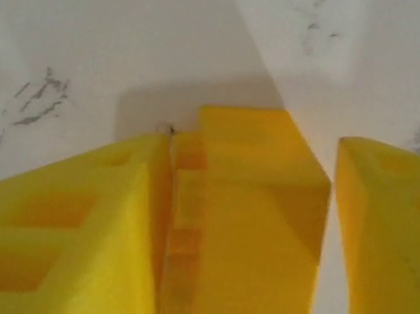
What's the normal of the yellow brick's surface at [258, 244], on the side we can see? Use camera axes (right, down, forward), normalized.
[0.06, 0.48, -0.88]

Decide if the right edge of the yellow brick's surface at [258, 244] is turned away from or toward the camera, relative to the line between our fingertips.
away

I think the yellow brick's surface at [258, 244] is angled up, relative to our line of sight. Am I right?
no

